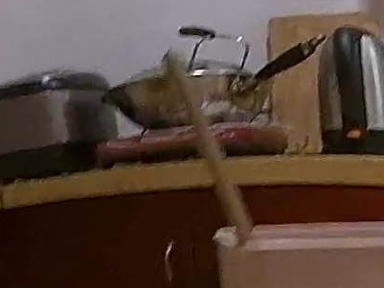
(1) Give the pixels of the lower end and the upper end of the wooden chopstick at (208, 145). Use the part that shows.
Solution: (246, 240) and (168, 52)
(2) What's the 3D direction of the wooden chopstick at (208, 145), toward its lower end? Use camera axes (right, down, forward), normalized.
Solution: x=0.35, y=0.89, z=0.29
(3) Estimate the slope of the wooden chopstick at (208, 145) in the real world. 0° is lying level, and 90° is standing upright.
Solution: 65 degrees
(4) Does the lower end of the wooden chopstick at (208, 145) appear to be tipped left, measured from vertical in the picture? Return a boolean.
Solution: false
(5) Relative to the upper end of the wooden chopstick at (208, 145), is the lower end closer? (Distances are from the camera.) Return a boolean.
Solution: false
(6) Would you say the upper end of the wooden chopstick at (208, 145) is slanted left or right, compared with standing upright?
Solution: left
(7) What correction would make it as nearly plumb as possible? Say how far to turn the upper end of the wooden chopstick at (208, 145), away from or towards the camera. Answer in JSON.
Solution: {"turn": "away", "degrees": 20}
